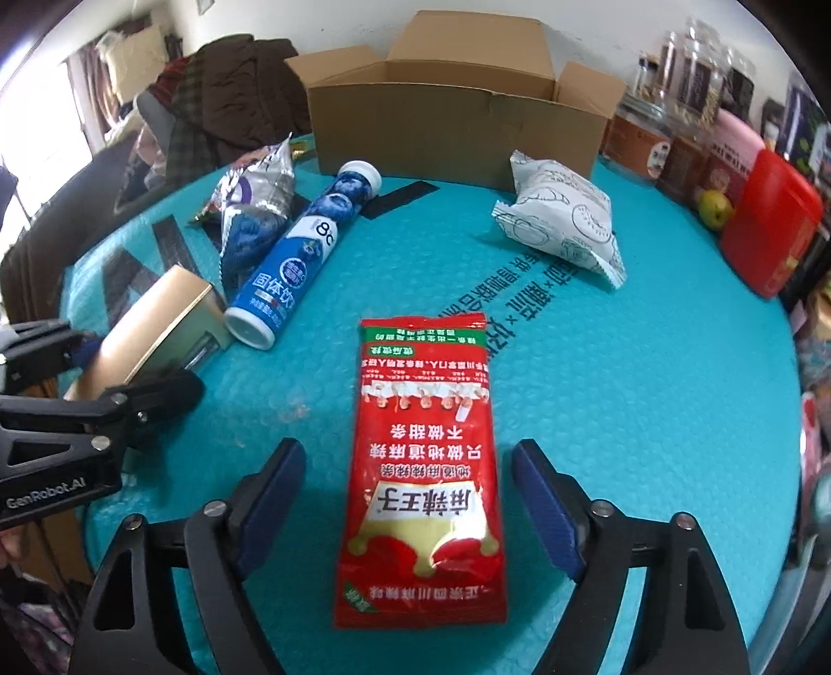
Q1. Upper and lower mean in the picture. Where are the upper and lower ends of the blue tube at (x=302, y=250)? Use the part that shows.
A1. (x=373, y=166) and (x=240, y=341)

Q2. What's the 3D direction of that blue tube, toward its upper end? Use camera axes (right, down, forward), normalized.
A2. [0.27, -0.79, 0.55]

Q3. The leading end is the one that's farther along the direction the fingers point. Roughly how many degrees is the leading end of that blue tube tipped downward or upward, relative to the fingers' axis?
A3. Up by 43°

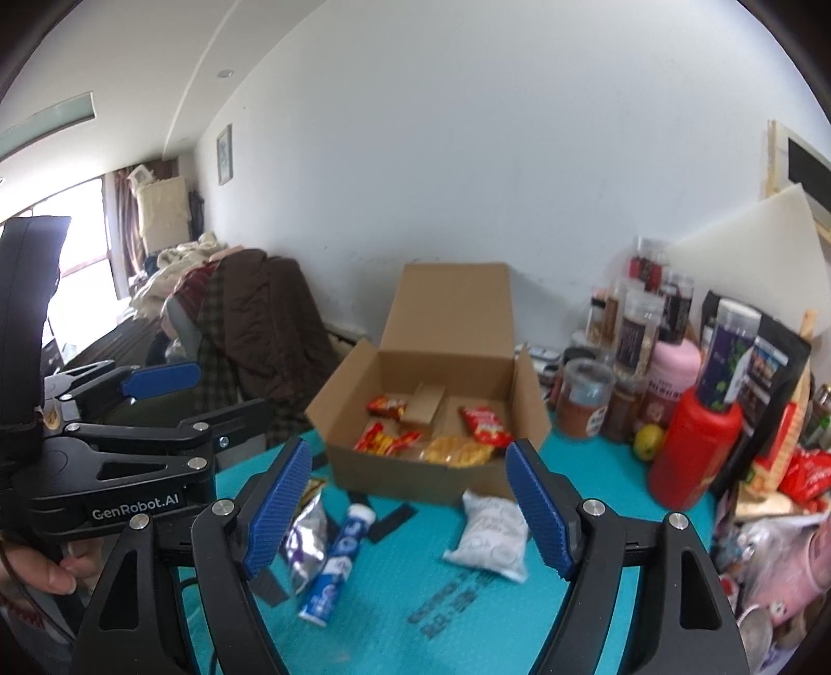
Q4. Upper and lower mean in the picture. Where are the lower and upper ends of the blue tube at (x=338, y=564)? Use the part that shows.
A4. (x=309, y=623) and (x=367, y=504)

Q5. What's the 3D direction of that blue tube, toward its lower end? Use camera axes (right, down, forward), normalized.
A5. [-0.26, 0.42, -0.87]

